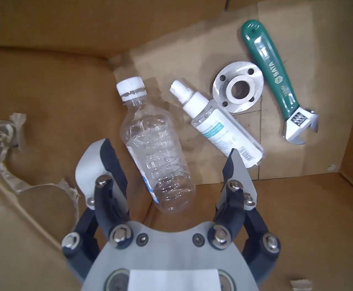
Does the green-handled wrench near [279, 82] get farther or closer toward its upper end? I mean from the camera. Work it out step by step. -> Ends: upper [246, 21]; lower [306, 143]
Axis, lower to upper (right, down, forward): (-0.62, -0.73, -0.27)
Result: closer
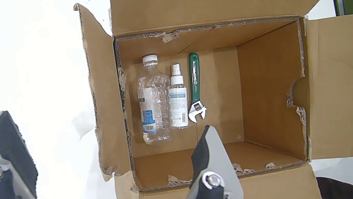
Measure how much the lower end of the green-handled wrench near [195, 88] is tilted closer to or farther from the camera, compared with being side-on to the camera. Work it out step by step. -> Ends: lower [197, 122]; upper [192, 53]
Axis, upper to lower (right, down, forward): (0.08, 0.99, 0.06)
Result: farther by 1 degree
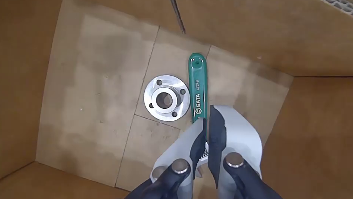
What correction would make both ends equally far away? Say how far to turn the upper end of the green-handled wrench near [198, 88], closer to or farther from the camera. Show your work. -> Ends: upper [197, 53]; lower [199, 122]
Axis, lower to upper (right, down, forward): (-0.05, -0.99, -0.11)
Result: turn it farther from the camera by 3 degrees
